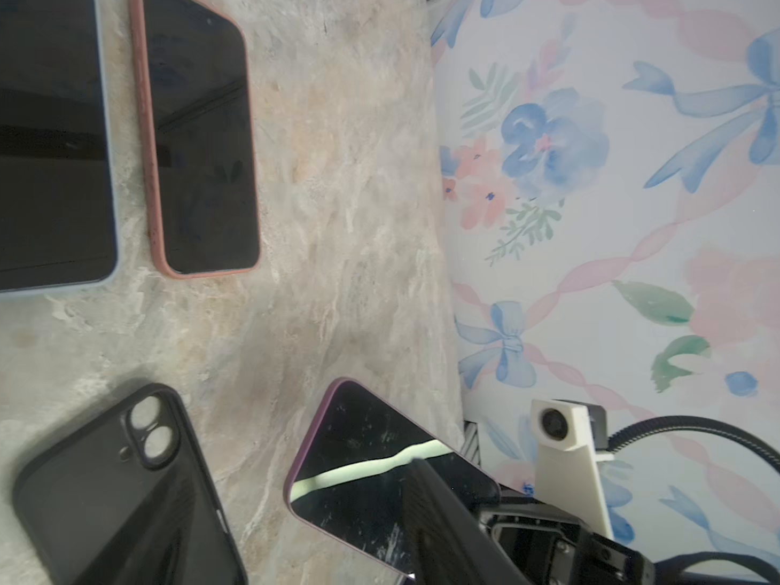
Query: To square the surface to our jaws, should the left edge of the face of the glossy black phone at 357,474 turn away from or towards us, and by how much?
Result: Turn it away from us by 25 degrees.
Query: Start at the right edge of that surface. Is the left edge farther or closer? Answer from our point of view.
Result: Closer.
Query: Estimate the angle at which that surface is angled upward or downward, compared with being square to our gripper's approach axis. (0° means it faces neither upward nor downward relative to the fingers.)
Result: Up by 33 degrees.
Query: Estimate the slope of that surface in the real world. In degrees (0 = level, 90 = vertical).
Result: 25 degrees.
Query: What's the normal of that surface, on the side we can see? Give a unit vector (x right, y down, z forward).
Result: (0.64, -0.07, -0.77)
